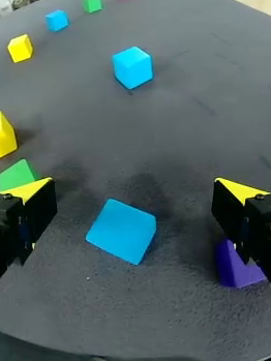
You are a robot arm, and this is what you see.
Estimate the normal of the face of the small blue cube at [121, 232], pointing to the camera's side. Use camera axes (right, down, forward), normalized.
[-0.10, -0.42, -0.90]
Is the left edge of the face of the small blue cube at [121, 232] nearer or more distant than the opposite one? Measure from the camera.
more distant
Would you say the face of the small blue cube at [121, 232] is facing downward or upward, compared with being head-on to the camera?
up
